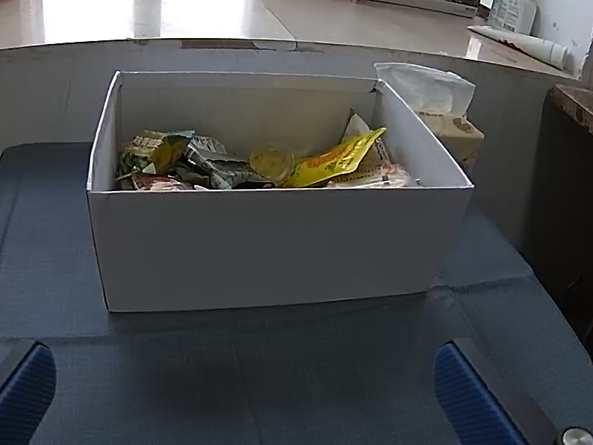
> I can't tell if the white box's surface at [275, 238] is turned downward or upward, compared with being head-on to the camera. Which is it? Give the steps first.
Normal (right, down, forward): x=0.22, y=0.65, z=-0.73
Result: down
